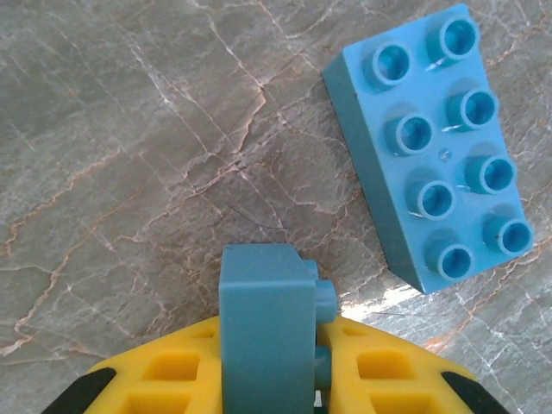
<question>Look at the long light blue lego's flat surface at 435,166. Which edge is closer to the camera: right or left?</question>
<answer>The left edge</answer>
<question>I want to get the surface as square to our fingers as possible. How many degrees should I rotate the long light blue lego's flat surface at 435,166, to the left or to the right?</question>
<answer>Turn it 7 degrees to the left</answer>
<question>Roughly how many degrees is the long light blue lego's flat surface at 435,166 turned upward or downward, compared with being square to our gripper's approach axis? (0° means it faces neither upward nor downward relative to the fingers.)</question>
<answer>19 degrees upward</answer>
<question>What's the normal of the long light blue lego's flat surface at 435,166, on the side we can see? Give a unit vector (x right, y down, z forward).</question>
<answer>x=0.10, y=0.11, z=-0.99</answer>
